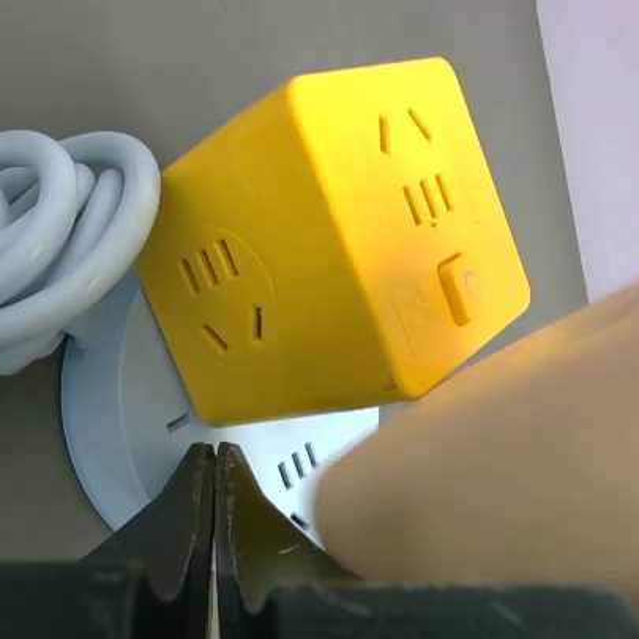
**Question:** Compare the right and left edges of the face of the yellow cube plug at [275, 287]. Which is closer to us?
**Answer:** the right edge

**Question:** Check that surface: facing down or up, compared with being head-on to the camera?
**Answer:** down

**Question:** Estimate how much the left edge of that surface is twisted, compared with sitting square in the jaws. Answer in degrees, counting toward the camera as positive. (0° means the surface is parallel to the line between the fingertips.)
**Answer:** -38

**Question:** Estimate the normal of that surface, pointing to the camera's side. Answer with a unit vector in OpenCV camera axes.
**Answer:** x=-0.50, y=0.36, z=-0.79

